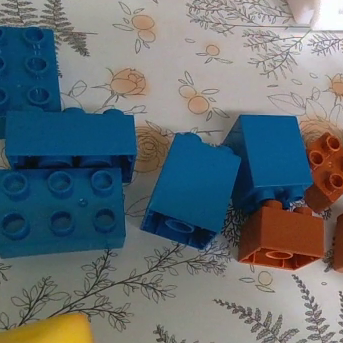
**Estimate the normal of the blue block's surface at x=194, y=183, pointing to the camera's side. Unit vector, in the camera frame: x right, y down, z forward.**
x=0.15, y=-0.40, z=-0.90

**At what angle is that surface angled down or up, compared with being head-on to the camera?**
up by 23 deg

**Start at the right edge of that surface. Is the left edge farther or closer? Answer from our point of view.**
closer

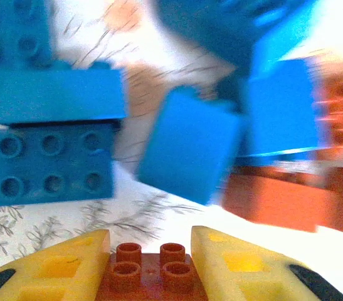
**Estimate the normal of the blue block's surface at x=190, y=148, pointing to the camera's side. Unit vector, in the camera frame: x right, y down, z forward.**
x=0.20, y=-0.04, z=-0.98

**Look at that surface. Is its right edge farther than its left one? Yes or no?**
yes

